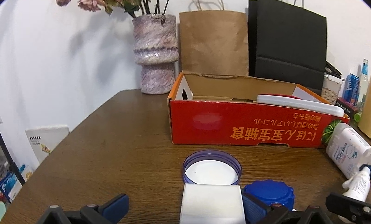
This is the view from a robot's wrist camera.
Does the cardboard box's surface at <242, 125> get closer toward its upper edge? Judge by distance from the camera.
yes
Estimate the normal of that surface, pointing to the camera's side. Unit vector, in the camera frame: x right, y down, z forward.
(-0.05, 0.43, -0.90)
